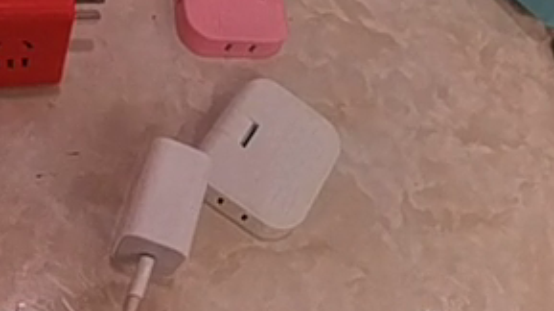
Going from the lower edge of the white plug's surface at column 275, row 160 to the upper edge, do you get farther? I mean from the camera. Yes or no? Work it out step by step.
Normal (right, down, forward): x=0.35, y=-0.38, z=-0.85
Result: yes

